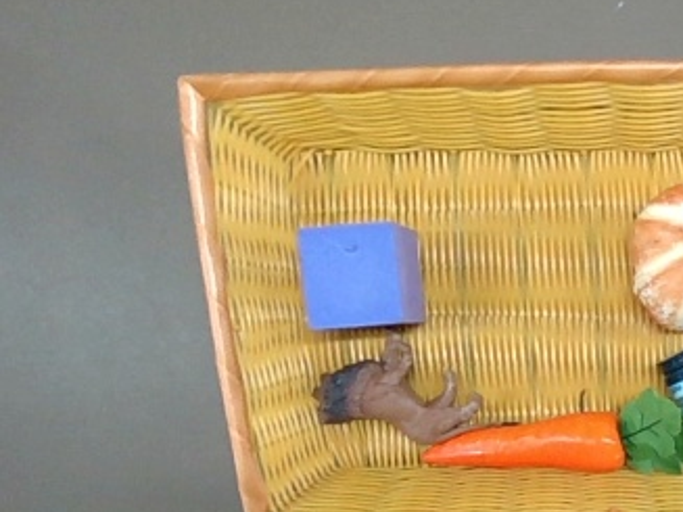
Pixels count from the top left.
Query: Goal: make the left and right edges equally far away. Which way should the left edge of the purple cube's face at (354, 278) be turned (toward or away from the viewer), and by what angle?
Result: Turn it 18° toward the viewer
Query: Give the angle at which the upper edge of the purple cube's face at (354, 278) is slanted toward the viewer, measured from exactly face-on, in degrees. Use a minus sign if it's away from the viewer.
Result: -5
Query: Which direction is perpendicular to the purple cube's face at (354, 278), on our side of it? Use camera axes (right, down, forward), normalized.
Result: (-0.32, -0.10, -0.94)
